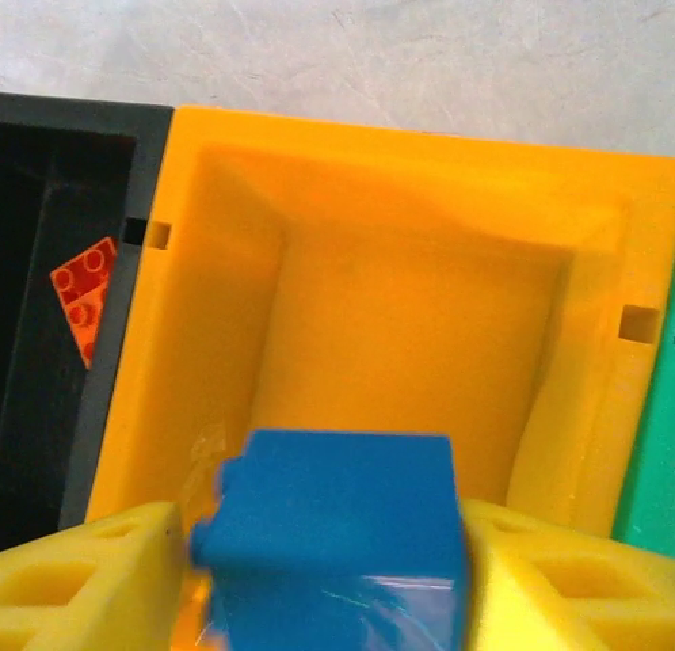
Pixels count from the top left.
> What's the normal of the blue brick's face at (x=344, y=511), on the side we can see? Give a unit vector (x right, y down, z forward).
(-0.03, -0.87, -0.49)
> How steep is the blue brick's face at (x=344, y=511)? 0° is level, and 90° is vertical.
56°
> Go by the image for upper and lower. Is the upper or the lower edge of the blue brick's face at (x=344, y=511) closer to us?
lower
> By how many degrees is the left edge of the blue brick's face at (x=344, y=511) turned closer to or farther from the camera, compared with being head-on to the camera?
farther by 1°
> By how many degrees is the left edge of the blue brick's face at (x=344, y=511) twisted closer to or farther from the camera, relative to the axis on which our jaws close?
farther by 3°
